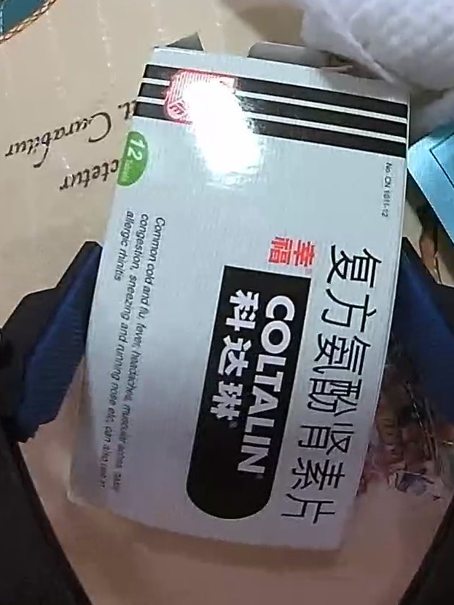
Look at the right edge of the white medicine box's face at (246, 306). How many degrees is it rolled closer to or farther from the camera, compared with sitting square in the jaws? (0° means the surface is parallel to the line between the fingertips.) 1° closer
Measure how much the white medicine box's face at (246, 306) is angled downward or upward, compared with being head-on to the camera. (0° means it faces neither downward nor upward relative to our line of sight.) 3° down
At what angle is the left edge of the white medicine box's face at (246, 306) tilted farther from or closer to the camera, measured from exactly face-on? 0°
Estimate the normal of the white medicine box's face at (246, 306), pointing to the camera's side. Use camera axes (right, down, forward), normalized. (-0.04, 0.04, -1.00)
